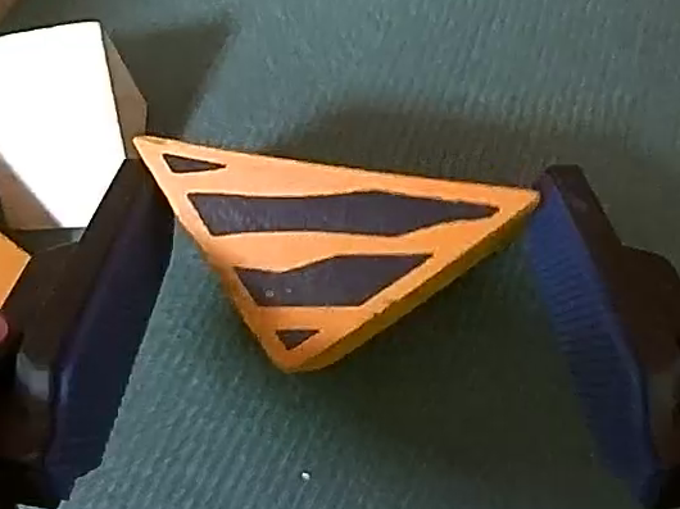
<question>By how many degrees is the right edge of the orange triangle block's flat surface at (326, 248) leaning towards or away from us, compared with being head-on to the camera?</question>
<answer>6° towards</answer>
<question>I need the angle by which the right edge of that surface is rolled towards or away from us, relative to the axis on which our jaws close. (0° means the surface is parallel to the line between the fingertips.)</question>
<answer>5° towards</answer>
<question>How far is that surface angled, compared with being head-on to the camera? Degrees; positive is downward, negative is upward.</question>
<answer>-11</answer>
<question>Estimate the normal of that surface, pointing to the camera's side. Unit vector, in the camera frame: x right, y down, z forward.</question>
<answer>[-0.09, -0.18, -0.98]</answer>
